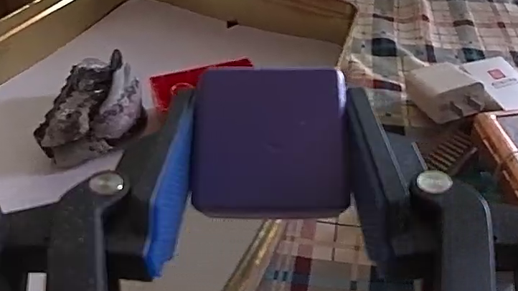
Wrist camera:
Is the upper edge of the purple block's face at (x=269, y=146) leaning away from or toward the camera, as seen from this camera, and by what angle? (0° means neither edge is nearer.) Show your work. Normal (right, down, forward): x=-0.04, y=-0.26, z=-0.96
Result: Away by 15 degrees
